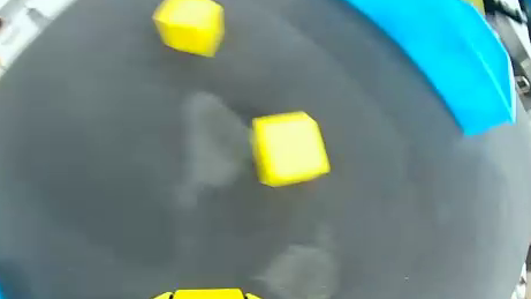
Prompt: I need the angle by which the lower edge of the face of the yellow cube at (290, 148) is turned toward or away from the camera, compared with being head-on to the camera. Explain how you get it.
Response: Normal (right, down, forward): x=0.15, y=-0.27, z=-0.95
Result: 17° toward

